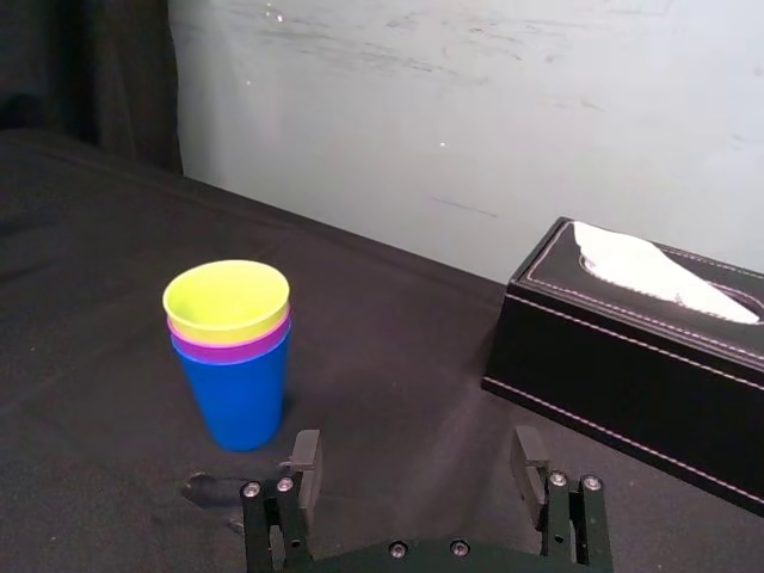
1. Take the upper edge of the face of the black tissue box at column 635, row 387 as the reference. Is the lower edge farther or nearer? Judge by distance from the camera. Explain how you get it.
Normal (right, down, forward): [-0.54, 0.45, -0.71]
Result: farther
